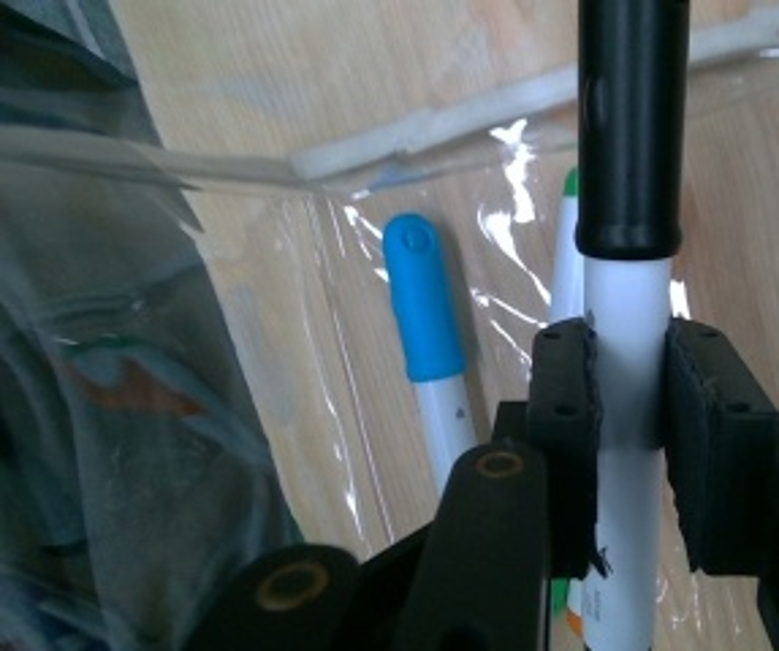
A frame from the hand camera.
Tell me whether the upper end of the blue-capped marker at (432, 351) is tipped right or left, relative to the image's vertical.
Left
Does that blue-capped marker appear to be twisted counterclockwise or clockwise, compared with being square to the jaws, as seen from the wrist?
Counterclockwise
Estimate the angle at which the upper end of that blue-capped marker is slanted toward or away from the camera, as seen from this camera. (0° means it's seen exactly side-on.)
Toward the camera by 9 deg
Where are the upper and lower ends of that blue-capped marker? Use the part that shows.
(404, 214) and (461, 487)
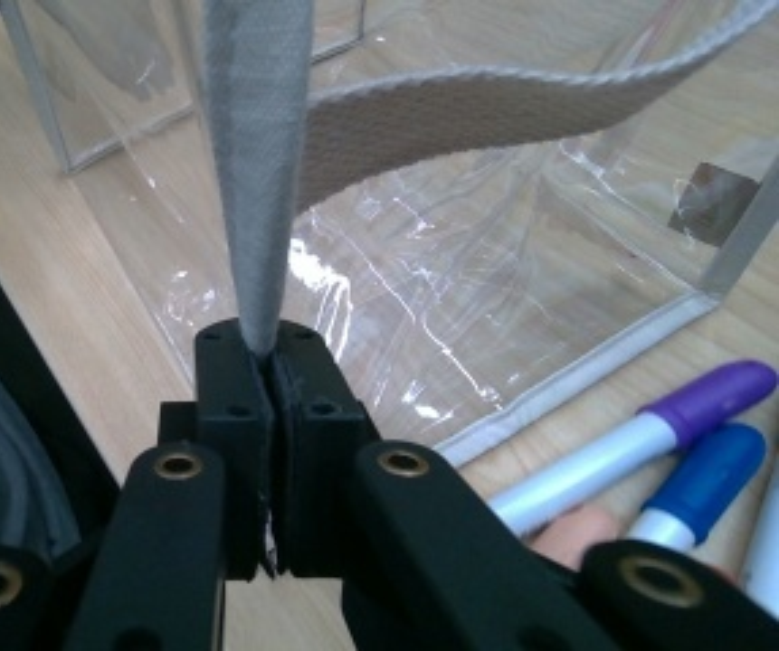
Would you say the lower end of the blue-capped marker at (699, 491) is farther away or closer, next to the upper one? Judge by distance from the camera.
Closer
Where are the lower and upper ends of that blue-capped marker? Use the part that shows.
(649, 550) and (753, 428)
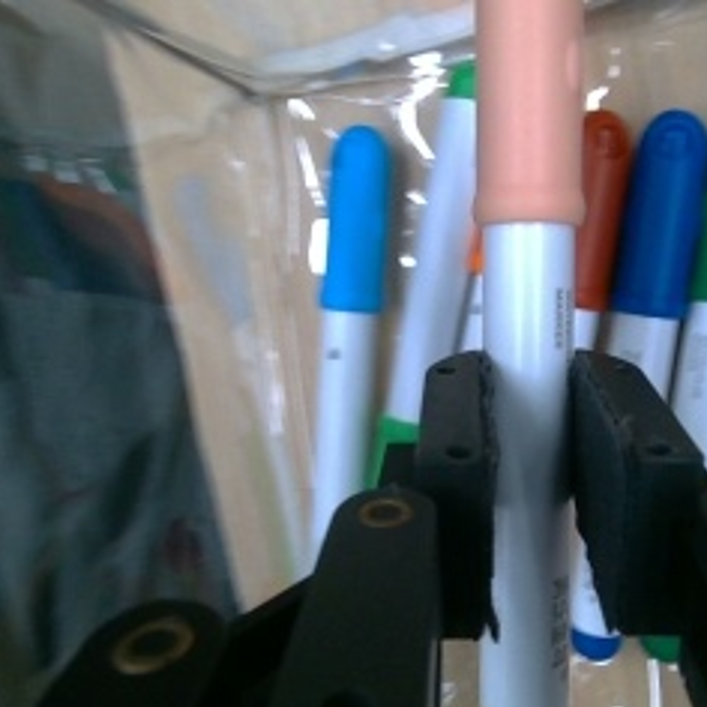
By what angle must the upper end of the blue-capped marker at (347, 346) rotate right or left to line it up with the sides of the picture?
Turn it left by 5 deg
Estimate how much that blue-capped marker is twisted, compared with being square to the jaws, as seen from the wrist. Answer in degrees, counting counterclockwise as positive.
-6
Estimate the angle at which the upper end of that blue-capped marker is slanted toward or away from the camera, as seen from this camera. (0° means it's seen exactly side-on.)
Toward the camera by 9 deg
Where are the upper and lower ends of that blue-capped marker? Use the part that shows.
(365, 127) and (330, 565)
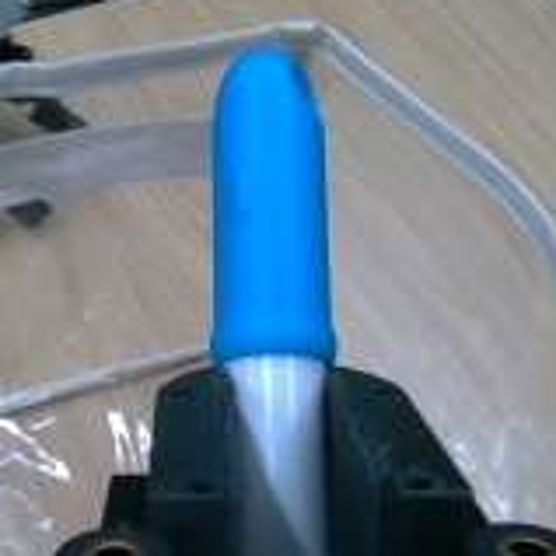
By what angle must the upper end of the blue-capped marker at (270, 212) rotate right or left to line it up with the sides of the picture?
0 deg
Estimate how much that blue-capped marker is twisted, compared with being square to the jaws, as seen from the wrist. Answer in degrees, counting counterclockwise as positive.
-2
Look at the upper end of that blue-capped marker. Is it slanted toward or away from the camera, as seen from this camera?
Away from the camera
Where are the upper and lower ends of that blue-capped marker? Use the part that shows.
(270, 50) and (270, 362)
